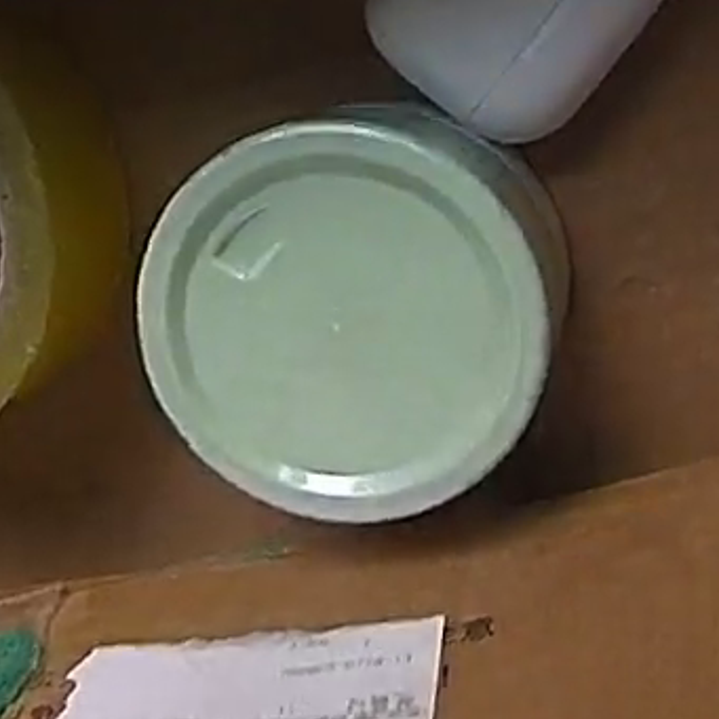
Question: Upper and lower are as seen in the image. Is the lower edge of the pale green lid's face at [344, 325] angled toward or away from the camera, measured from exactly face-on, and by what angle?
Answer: away from the camera by 16°

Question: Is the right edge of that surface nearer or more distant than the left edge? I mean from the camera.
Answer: nearer

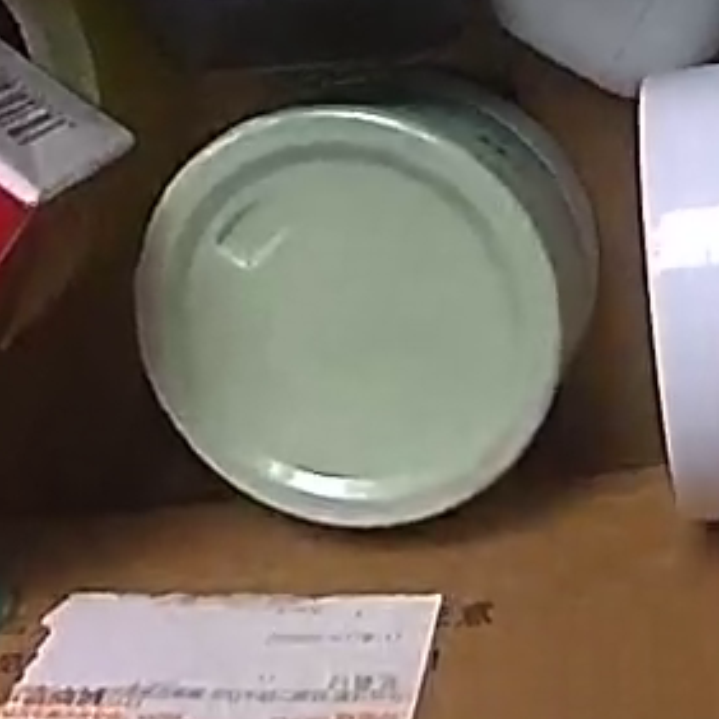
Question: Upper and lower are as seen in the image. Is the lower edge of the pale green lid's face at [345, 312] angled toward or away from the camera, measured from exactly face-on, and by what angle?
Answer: away from the camera by 18°

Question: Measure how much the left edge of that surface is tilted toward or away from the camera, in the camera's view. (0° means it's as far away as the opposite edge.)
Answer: away from the camera by 19°

